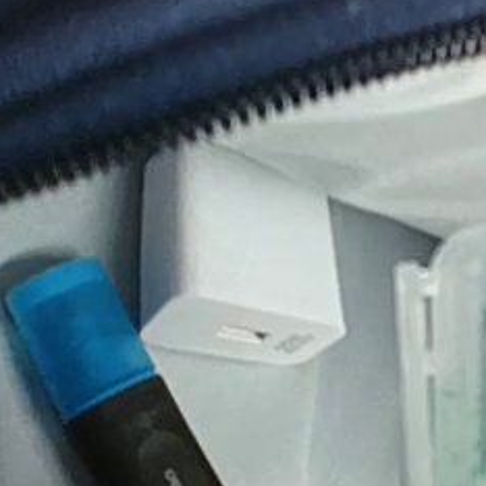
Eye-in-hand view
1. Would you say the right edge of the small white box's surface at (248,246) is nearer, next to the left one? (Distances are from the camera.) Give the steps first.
Normal (right, down, forward): [0.46, -0.41, -0.78]
Result: Nope.
